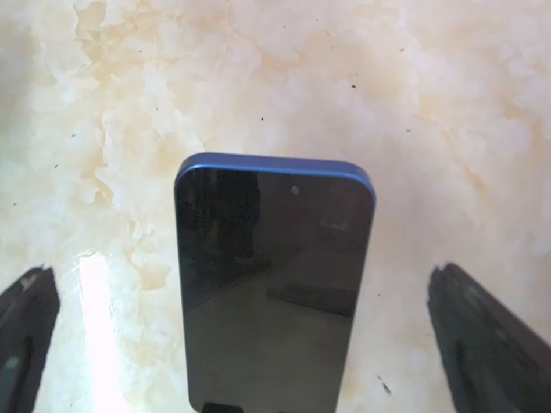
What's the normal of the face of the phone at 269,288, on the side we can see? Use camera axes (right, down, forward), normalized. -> [-0.01, 0.69, -0.72]
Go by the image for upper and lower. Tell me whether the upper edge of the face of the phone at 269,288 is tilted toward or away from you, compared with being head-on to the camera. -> toward
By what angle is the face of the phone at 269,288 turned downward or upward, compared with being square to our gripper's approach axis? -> up by 1°
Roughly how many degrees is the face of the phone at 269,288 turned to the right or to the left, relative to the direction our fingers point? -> left by 6°
